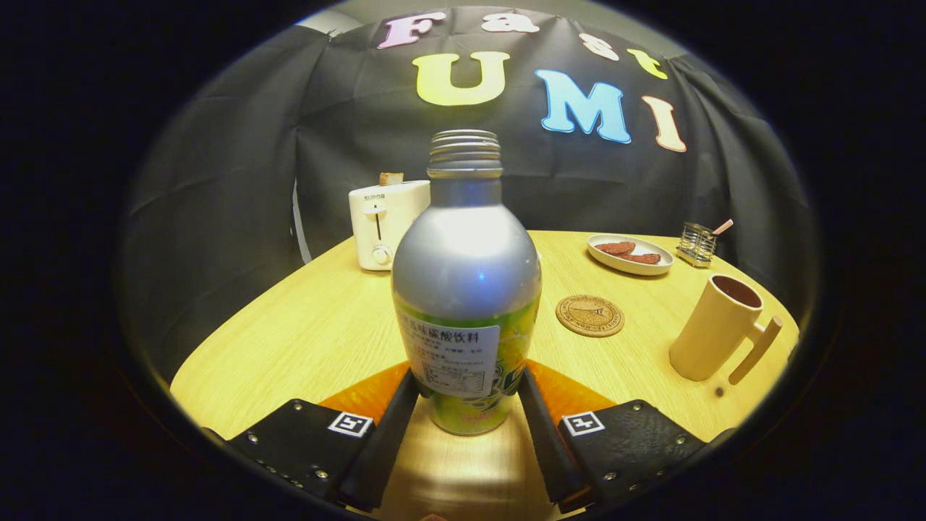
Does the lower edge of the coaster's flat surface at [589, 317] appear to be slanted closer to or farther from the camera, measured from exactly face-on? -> Closer.
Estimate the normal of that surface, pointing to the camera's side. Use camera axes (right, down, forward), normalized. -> (-0.06, -0.93, -0.37)
